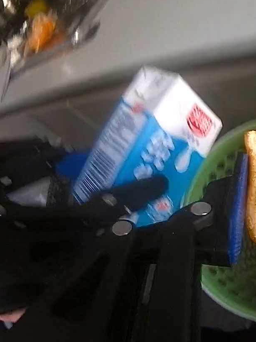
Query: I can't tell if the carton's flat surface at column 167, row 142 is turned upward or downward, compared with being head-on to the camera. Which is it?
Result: down
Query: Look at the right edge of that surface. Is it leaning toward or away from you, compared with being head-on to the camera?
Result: away
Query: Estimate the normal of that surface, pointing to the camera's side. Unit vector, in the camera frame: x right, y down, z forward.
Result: (0.34, 0.31, -0.88)
